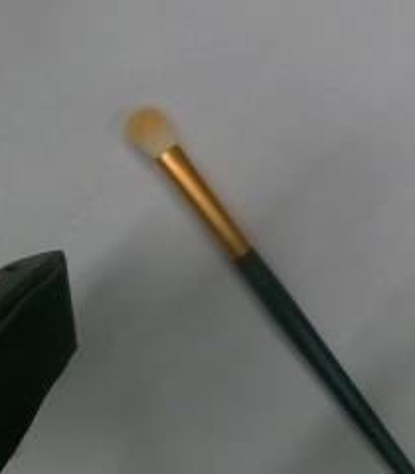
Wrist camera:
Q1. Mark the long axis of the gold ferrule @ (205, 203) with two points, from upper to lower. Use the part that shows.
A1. (166, 151) and (243, 254)

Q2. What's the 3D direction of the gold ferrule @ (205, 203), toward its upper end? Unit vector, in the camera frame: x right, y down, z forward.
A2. (-0.60, -0.78, -0.19)

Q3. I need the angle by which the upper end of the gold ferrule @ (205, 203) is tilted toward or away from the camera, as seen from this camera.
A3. toward the camera by 8°

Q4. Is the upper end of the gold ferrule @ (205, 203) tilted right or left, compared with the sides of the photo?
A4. left

